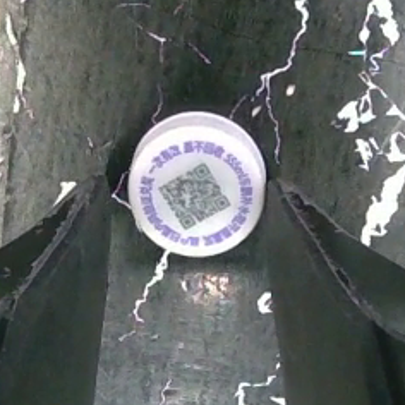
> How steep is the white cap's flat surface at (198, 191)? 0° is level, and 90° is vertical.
5 degrees.
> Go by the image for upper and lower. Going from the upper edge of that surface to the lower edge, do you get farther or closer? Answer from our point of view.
Farther.
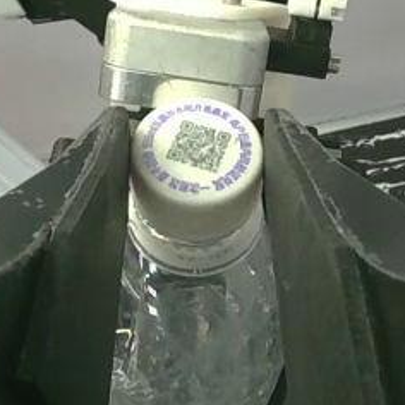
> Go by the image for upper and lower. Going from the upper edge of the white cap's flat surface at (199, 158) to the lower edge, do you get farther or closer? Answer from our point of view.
Closer.
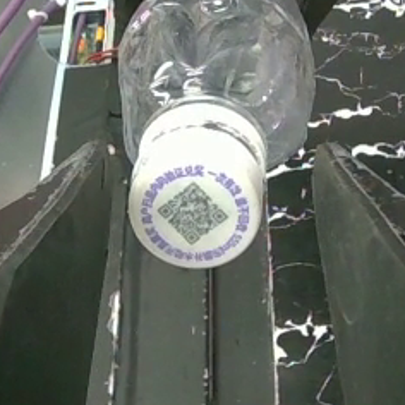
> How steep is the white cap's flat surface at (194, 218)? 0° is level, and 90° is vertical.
60 degrees.
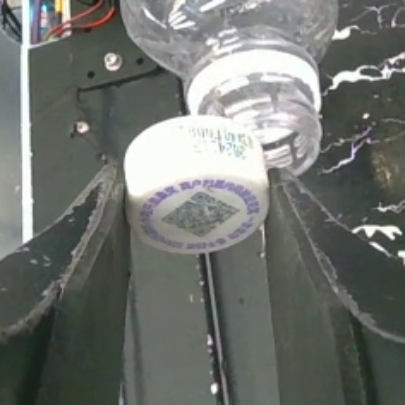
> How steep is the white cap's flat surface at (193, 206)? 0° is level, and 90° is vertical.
75 degrees.
